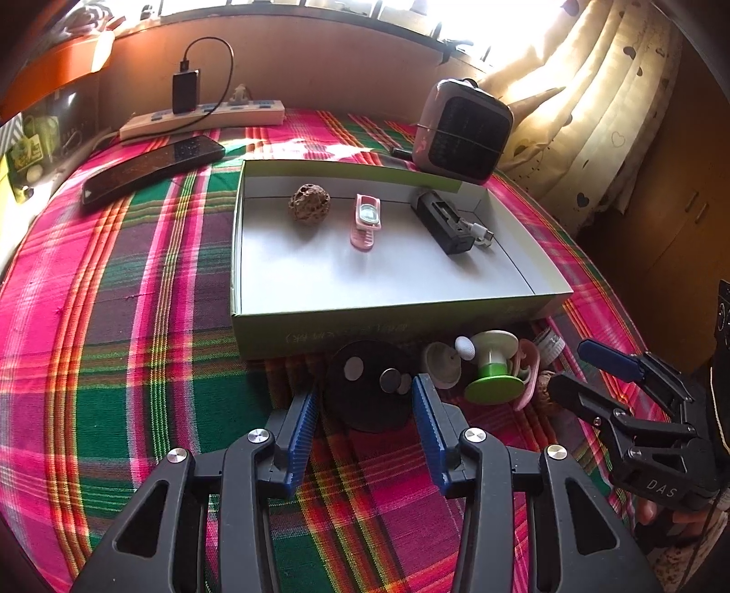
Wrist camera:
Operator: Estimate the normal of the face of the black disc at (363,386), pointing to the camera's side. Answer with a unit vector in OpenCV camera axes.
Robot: (0.32, -0.25, -0.91)
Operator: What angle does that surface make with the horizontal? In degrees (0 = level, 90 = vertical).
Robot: 24°
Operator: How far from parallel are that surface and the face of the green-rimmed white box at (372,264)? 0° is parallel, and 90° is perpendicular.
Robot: 24°
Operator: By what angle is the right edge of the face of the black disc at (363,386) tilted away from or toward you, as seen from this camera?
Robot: away by 18°
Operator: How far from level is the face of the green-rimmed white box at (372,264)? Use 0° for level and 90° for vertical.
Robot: 1°
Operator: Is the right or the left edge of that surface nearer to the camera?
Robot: left
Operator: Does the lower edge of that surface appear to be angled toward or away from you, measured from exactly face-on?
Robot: toward
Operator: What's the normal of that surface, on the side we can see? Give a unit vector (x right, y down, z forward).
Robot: (0.26, -0.62, -0.74)
